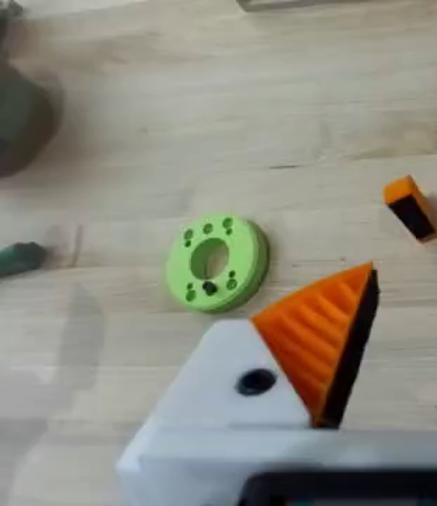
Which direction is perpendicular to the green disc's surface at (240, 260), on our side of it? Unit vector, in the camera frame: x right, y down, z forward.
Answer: [-0.58, -0.29, -0.76]
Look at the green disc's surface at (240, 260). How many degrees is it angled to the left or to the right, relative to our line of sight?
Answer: 35° left
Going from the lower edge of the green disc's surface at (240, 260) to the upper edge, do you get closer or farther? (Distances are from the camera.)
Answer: farther
